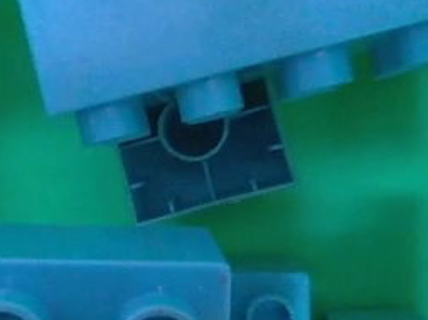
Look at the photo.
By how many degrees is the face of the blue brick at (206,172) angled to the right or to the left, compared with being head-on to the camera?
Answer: right by 3 degrees
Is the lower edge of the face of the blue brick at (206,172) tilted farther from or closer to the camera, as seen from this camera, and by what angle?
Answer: farther by 5 degrees
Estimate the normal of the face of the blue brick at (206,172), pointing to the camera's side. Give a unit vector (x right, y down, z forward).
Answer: x=0.06, y=0.07, z=-1.00
